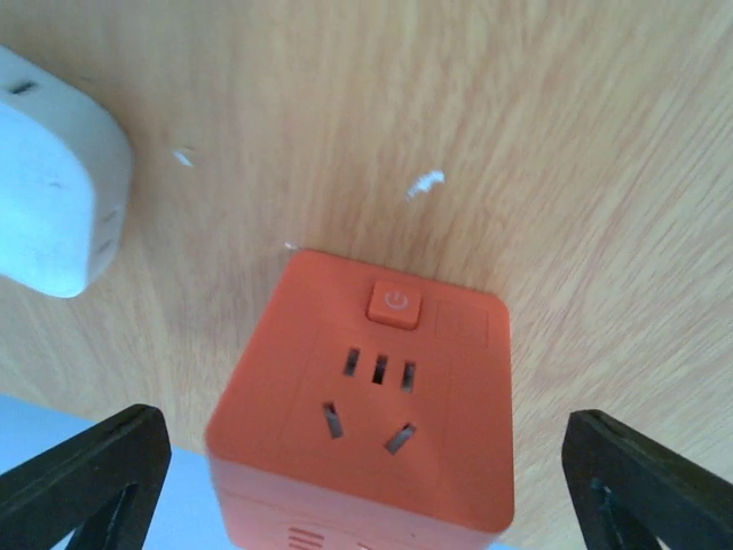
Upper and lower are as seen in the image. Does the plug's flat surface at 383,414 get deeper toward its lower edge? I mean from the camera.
Nope

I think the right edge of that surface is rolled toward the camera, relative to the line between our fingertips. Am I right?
Nope

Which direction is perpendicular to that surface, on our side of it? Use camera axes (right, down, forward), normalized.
(0.15, -0.70, -0.70)

